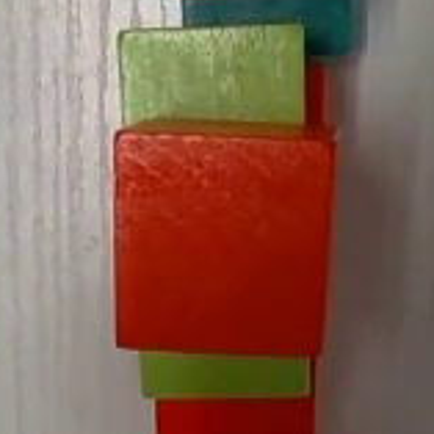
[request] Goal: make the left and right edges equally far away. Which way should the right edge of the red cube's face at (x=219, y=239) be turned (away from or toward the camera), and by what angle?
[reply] turn it 5° away from the camera
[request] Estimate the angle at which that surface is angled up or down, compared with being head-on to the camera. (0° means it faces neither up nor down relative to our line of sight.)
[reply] 9° down
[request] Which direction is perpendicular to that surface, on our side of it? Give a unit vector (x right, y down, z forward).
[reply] [-0.10, 0.14, -0.99]
